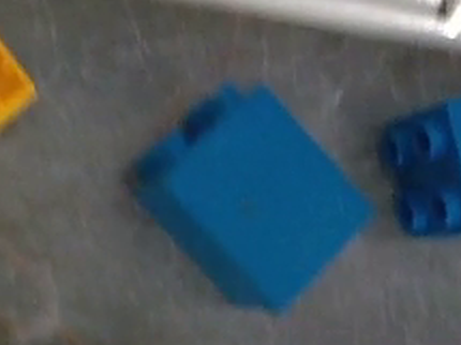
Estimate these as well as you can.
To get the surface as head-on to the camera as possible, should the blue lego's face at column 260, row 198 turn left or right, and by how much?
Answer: Turn it 18° left.
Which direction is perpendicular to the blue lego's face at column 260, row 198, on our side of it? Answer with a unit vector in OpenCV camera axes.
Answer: x=0.27, y=-0.11, z=-0.96
